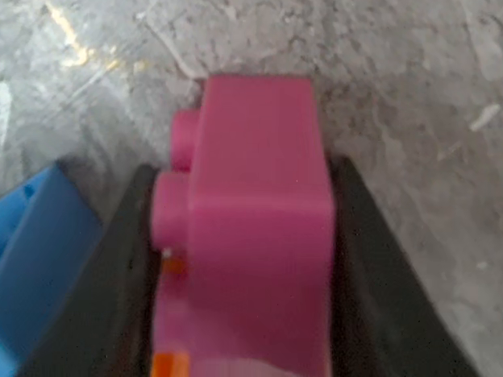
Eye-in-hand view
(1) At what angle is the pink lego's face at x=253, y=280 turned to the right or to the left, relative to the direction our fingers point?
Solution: 2° left.
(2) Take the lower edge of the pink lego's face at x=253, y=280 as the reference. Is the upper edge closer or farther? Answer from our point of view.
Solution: Closer.
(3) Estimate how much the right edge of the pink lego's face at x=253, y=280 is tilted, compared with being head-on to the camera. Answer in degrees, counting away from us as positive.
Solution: 1
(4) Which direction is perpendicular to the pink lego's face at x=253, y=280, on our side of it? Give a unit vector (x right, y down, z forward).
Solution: x=0.01, y=0.51, z=-0.86
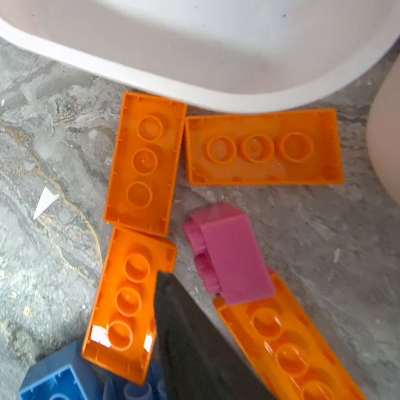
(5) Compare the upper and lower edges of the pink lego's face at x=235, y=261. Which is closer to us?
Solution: Upper.
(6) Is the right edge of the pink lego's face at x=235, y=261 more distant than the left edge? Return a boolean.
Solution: True
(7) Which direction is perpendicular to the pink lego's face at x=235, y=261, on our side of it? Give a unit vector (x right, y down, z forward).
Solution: x=0.18, y=0.14, z=-0.97
